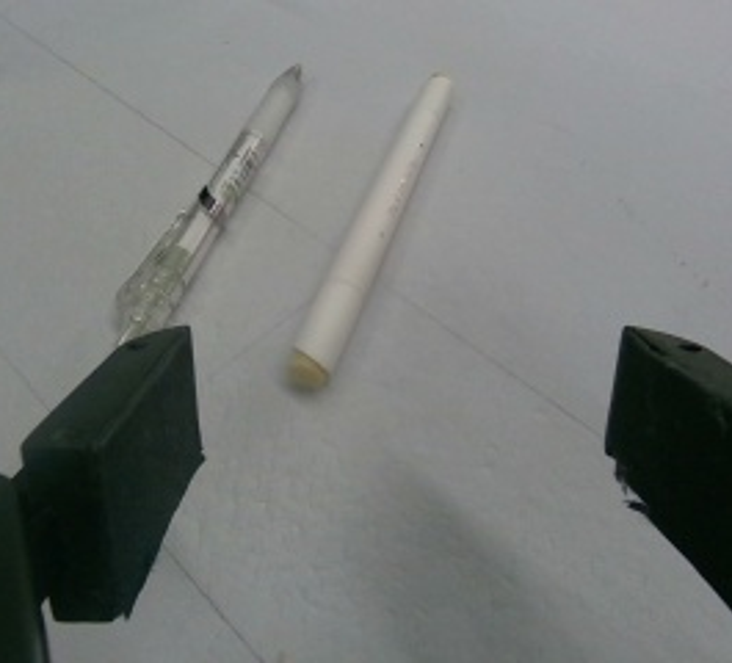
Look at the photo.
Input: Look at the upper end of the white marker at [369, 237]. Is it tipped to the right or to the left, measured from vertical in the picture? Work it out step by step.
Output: Ends: upper [445, 76]; lower [300, 386]
Result: To the right.
